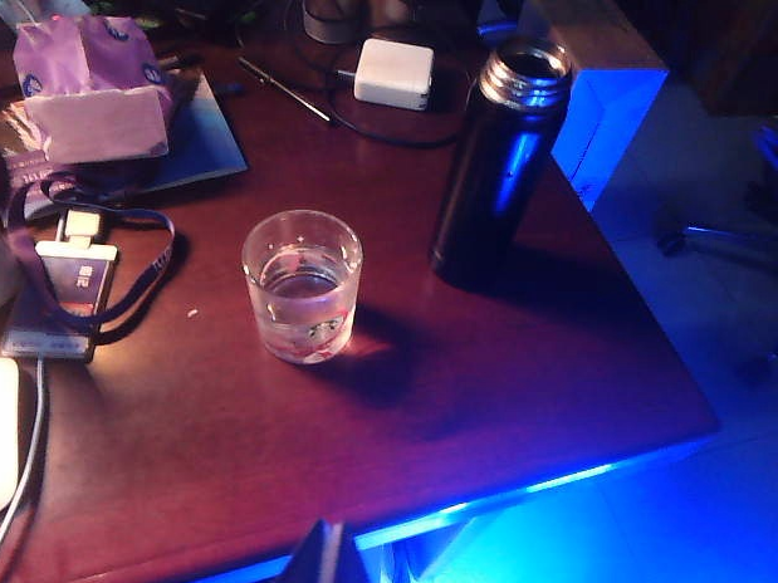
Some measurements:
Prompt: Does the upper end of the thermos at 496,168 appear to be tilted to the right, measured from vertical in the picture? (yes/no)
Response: yes

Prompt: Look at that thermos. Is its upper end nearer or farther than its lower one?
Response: nearer

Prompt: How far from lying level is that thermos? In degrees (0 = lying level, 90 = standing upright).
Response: 87°

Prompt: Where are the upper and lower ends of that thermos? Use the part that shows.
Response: 537,32 and 459,287

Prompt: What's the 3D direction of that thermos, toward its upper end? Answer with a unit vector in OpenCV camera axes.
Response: [0.08, -0.60, -0.79]

